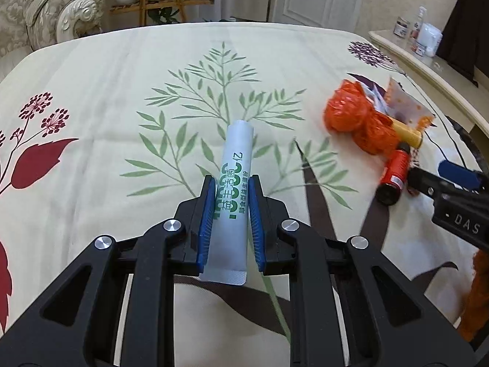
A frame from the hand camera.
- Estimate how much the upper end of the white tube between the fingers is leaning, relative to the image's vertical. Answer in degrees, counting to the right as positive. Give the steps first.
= Ends: upper column 238, row 120; lower column 225, row 284
Result: 5
